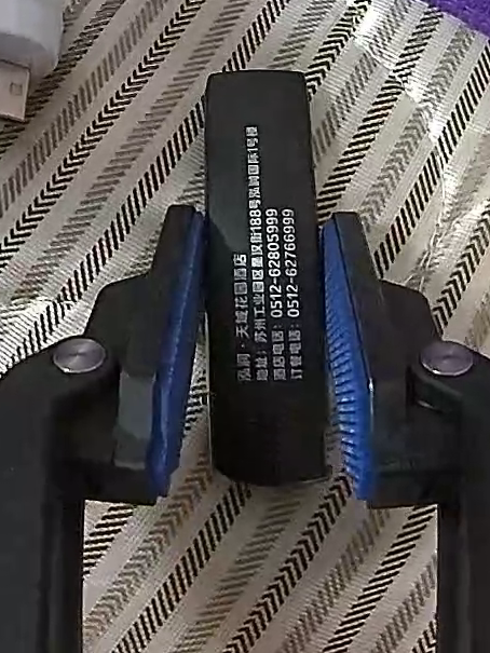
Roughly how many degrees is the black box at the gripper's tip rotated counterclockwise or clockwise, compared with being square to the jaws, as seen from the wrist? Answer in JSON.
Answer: {"direction": "CCW", "degrees": 3}
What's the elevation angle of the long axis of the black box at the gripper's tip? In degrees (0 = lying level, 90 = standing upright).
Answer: 0 degrees
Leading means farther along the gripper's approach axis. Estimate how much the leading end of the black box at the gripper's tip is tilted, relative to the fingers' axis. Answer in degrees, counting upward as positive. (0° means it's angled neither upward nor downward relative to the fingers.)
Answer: 48
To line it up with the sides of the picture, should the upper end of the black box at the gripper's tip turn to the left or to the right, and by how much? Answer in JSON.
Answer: {"turn": "right", "degrees": 2}
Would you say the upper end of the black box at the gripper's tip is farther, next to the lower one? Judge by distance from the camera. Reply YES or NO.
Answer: YES
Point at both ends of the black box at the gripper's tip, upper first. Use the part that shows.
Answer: column 253, row 71 and column 271, row 485
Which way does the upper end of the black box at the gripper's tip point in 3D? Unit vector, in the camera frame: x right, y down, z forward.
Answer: (-0.03, -1.00, 0.08)
